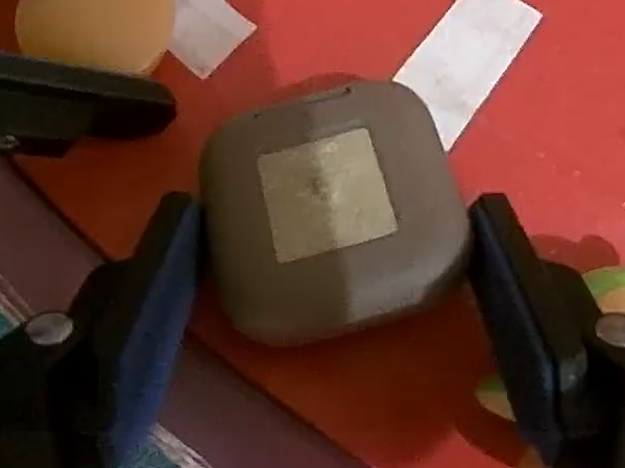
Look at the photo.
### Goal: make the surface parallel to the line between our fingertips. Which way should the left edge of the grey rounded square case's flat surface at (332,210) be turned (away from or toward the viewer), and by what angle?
Turn it toward the viewer by 7°.

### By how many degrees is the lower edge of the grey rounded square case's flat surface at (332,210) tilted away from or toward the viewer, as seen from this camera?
Toward the viewer by 21°.

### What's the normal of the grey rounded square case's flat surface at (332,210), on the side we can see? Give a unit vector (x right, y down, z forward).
(-0.15, -0.32, -0.93)

